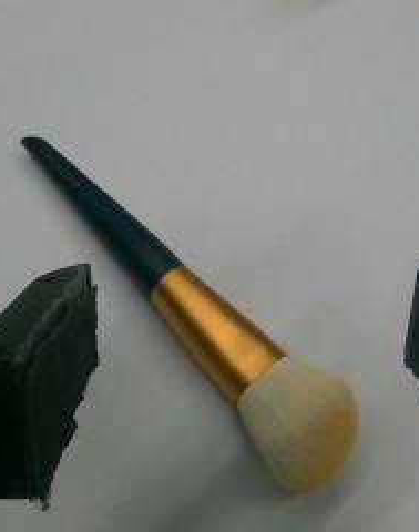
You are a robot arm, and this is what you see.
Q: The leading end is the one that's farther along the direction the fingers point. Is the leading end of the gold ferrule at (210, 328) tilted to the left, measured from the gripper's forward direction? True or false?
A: true
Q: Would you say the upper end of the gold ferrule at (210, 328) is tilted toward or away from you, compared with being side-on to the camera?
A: away from me
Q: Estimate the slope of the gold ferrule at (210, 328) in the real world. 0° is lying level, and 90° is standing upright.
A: 2 degrees
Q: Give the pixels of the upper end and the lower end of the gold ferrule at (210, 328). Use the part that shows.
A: (163, 277) and (258, 380)
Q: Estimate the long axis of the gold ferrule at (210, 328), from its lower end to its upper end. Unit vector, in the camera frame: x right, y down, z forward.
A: x=-0.63, y=-0.63, z=0.45
